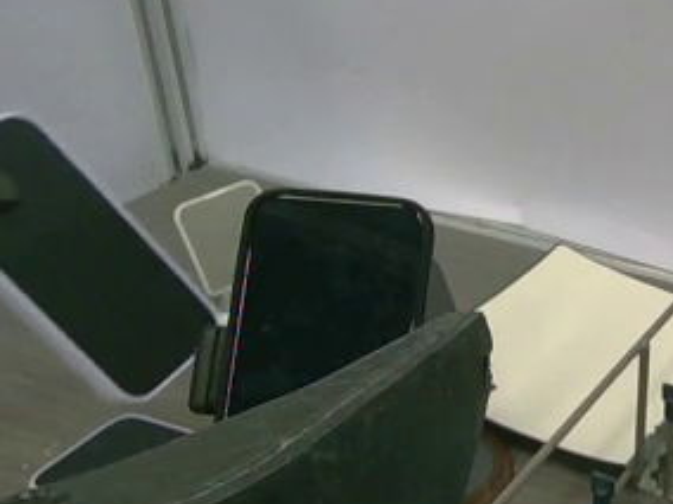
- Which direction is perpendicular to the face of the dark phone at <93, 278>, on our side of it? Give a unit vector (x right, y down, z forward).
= x=0.46, y=-0.25, z=-0.85
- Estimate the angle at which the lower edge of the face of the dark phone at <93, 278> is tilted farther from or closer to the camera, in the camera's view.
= Closer by 14°
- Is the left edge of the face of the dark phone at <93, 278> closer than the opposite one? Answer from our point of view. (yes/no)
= Yes
